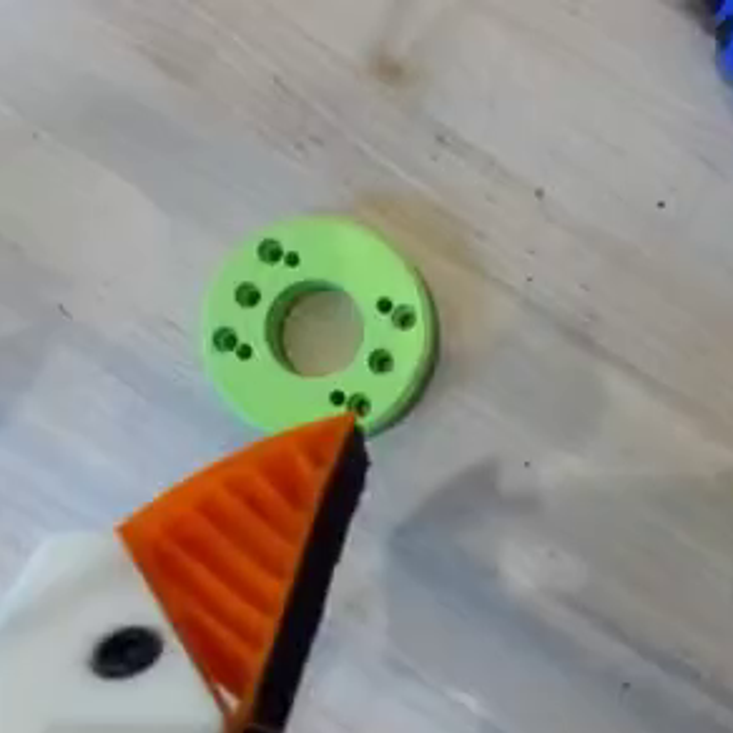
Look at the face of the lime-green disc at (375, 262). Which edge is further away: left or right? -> Left
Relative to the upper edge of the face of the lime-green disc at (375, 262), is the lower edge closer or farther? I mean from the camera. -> Closer
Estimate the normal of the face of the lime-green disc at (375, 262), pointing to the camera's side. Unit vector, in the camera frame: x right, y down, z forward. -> [-0.17, -0.13, -0.98]
